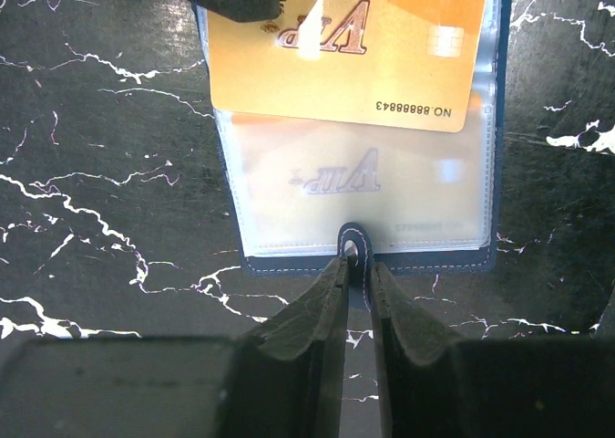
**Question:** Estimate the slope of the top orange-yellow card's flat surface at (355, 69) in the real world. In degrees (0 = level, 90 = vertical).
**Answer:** 5°

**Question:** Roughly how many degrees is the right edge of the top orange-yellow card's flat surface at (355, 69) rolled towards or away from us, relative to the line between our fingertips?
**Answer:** 2° towards us

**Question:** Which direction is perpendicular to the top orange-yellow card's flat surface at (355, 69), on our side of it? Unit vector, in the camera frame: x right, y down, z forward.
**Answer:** (-0.16, 0.42, -0.89)

